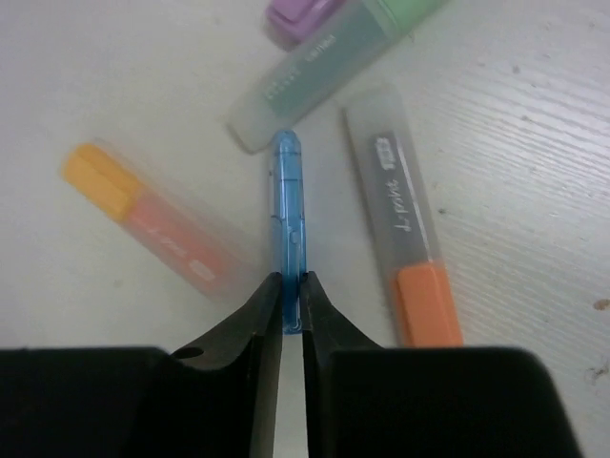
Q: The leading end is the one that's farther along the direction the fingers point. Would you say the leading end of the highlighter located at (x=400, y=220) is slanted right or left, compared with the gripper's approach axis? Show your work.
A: Ends: upper (x=366, y=92); lower (x=434, y=350)
Axis, lower to upper (right, down, forward): [-0.24, -0.97, 0.09]
Fingers: [0.00, -0.76, 0.65]
Result: Left.
